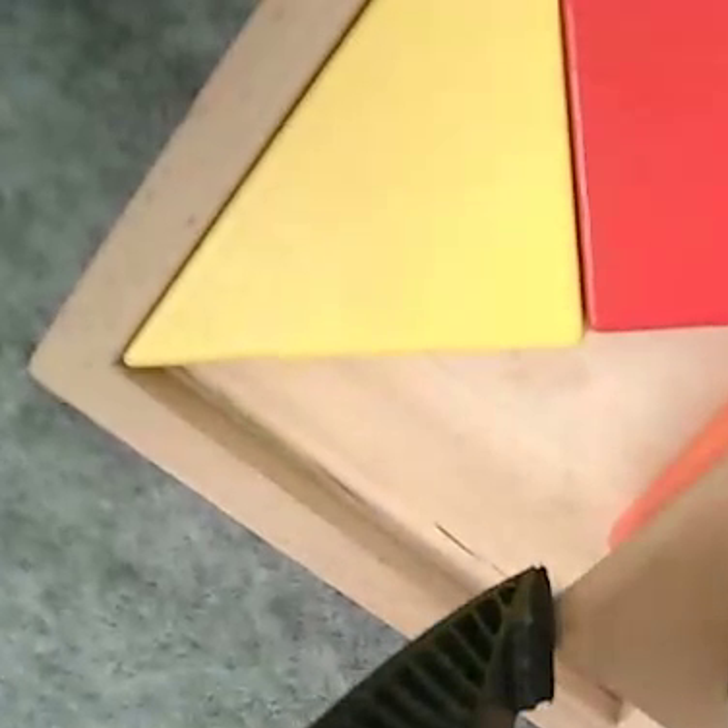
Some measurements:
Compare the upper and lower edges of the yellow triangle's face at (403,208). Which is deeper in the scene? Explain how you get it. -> Normal (right, down, forward): (-0.28, 0.31, -0.91)
Result: lower
